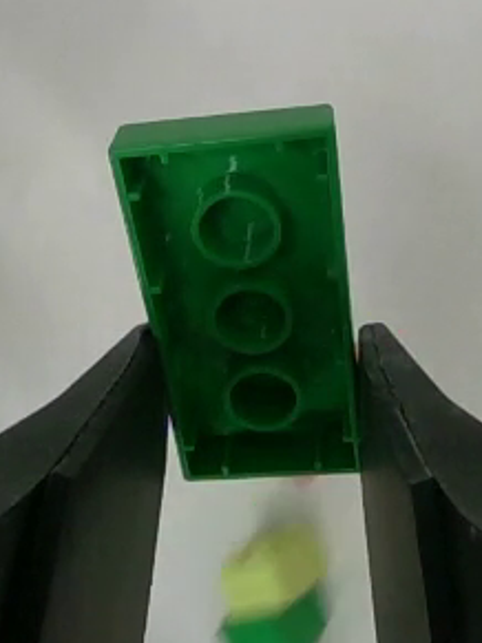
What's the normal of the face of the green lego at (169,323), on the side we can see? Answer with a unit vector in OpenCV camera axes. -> x=-0.09, y=0.51, z=-0.86
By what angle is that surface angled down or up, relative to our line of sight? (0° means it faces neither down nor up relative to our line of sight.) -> 31 degrees down.
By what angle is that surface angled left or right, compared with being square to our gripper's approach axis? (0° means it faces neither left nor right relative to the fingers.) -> 2 degrees left.
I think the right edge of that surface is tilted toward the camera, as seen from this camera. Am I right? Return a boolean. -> True
